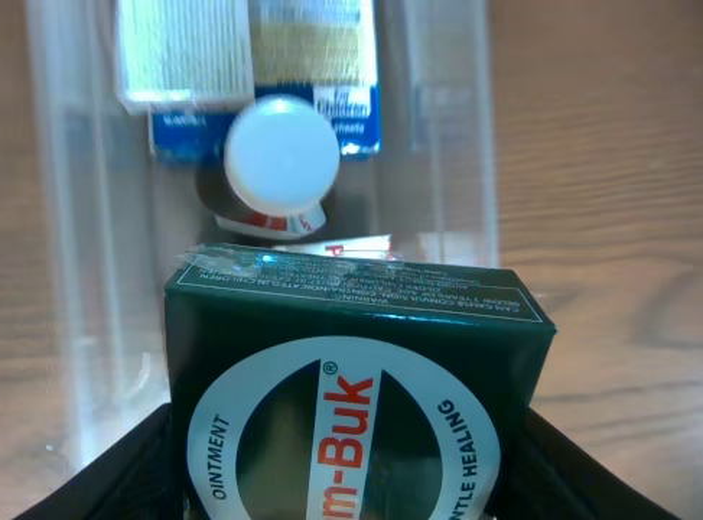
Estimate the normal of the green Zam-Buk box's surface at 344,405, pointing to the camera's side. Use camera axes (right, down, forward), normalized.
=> (-0.02, 0.35, -0.94)
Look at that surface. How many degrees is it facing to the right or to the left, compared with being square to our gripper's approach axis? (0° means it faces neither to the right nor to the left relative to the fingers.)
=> to the left by 4°
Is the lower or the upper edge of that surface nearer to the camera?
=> the upper edge
